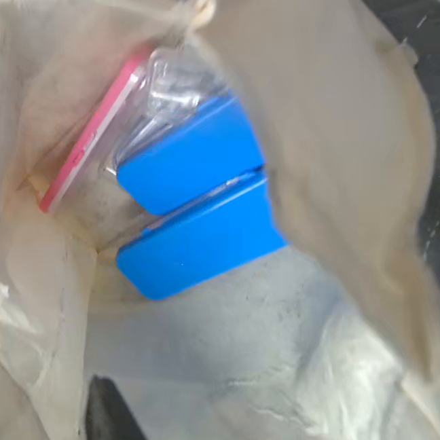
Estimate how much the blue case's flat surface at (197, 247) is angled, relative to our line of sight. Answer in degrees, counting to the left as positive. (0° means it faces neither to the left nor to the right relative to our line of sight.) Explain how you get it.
Normal (right, down, forward): [-0.06, 0.53, -0.85]
Result: 7

